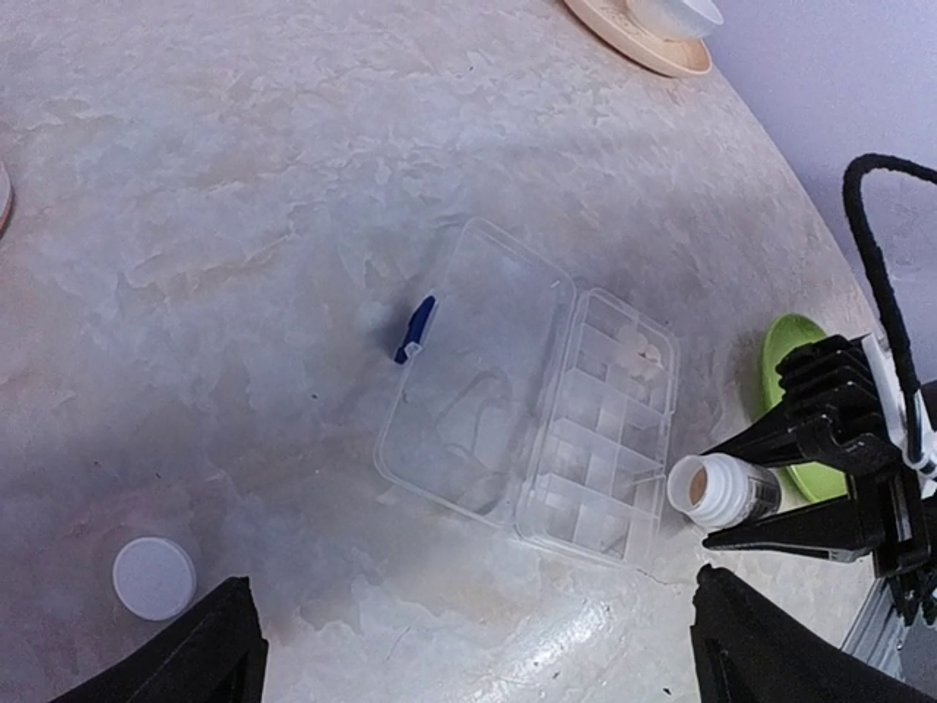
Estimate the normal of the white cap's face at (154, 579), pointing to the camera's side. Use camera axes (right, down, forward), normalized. x=0.41, y=-0.40, z=-0.82
